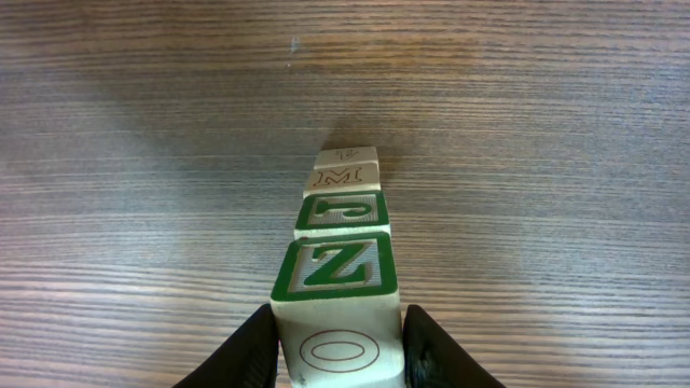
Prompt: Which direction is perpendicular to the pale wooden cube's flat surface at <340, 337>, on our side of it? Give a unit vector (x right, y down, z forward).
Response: [-0.04, 0.28, -0.96]

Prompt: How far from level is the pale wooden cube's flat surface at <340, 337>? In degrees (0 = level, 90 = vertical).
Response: 5 deg

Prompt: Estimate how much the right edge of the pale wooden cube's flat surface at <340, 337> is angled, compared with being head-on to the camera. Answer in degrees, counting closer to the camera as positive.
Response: 4

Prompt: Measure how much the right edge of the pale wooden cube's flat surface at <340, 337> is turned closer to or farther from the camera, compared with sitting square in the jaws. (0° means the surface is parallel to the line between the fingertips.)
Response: 2 deg closer

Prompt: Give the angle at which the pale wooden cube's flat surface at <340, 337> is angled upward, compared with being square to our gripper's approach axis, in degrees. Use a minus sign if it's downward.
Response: 8

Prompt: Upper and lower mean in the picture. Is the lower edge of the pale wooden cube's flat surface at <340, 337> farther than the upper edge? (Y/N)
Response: Y

